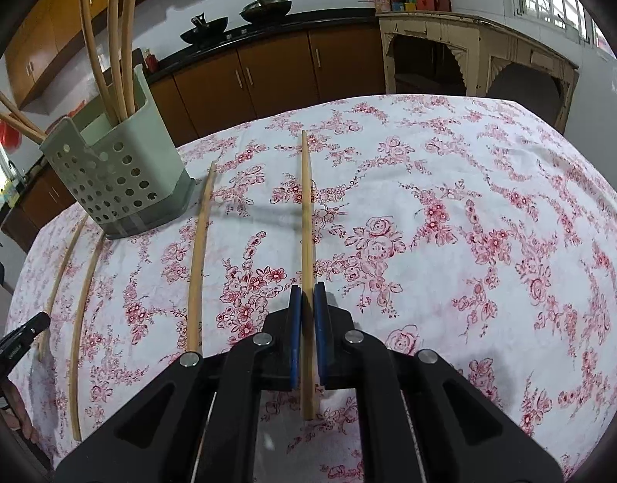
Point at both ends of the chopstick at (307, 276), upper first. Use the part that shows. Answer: (306, 130) and (308, 419)
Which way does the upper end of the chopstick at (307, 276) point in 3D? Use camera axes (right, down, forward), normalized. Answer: [-0.01, -0.78, 0.63]
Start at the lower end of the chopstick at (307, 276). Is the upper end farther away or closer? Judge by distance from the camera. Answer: Farther away.
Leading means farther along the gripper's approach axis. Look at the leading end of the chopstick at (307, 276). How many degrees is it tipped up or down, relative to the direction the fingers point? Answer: 34° up.
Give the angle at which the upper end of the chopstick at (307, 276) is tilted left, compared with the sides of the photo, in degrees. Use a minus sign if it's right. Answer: 1
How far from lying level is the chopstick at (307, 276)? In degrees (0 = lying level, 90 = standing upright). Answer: 1°.
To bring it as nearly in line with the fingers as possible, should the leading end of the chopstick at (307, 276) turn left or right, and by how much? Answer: Turn it 1° right.
